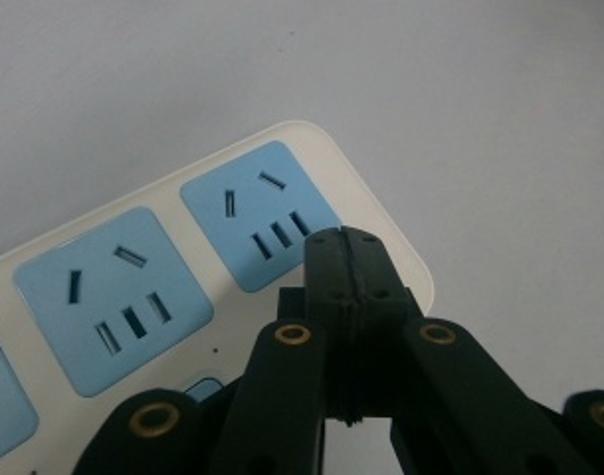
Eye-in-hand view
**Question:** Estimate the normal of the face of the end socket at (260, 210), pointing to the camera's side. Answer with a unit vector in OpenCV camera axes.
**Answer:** (0.26, -0.33, -0.91)

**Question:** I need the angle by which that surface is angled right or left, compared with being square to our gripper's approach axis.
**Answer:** 18 degrees right

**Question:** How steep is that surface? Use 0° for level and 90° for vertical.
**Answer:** 1 degree

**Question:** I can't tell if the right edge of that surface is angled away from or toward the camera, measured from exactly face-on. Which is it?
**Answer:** away

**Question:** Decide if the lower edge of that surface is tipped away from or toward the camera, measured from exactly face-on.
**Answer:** toward

